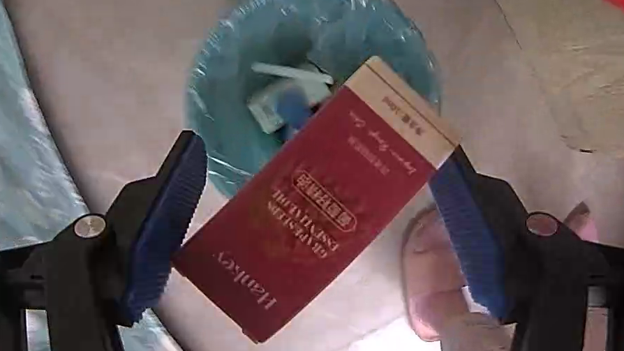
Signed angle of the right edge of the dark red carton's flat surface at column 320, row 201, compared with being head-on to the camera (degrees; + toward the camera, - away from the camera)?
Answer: -3
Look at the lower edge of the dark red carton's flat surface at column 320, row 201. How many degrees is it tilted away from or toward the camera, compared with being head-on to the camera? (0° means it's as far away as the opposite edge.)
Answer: away by 5 deg
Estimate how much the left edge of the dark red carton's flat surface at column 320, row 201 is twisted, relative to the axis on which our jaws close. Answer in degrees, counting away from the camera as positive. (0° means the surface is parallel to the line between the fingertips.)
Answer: -2
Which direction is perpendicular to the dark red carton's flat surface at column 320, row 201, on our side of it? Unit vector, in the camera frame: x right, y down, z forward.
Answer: [0.04, 0.02, -1.00]
